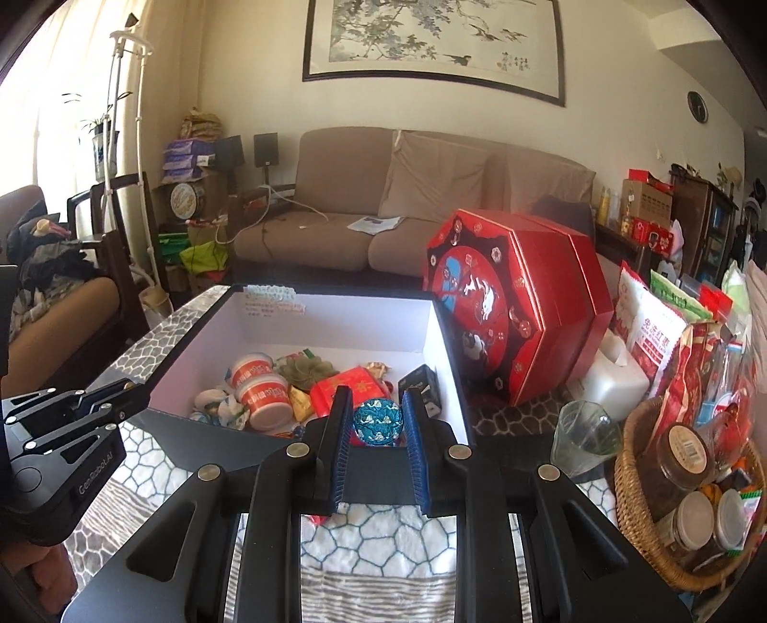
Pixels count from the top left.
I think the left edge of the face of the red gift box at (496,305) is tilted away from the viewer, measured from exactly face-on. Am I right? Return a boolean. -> True
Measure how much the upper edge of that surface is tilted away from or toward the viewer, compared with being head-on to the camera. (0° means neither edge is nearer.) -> Toward the viewer by 9°
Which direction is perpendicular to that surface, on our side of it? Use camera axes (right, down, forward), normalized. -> (-0.94, 0.12, -0.32)
